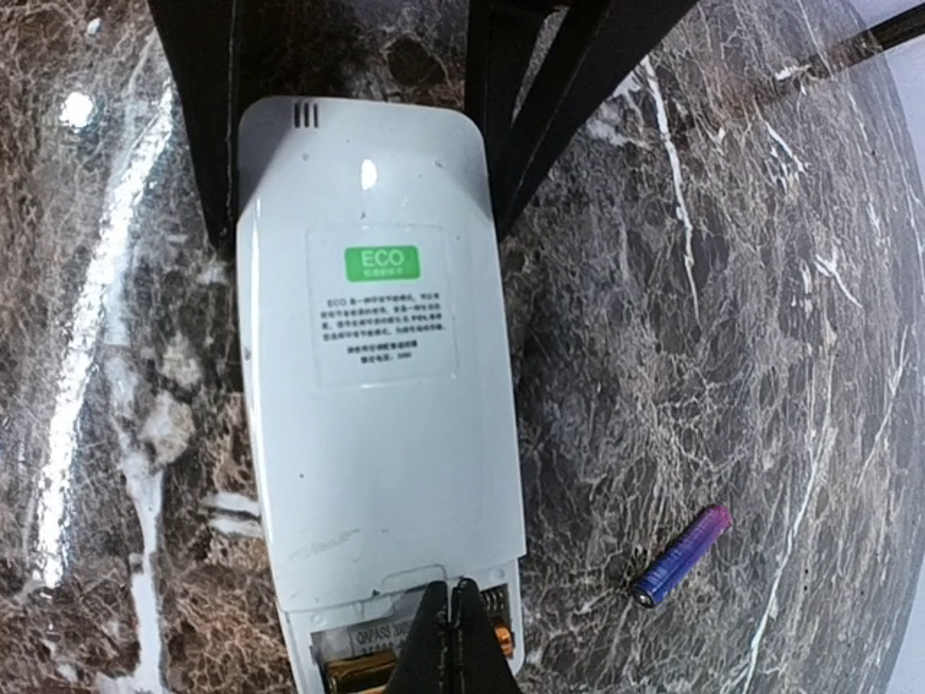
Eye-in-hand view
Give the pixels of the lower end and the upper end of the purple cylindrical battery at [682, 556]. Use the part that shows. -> [638, 602] and [725, 507]
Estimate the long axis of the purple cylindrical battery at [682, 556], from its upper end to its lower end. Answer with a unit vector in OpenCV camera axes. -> [-0.79, 0.42, -0.45]
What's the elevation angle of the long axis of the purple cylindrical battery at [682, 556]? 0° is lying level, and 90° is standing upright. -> 2 degrees
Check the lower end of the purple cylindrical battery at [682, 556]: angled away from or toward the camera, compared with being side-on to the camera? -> toward
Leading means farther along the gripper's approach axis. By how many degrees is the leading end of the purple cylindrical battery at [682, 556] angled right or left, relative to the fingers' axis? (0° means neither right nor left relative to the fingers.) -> right by 55 degrees
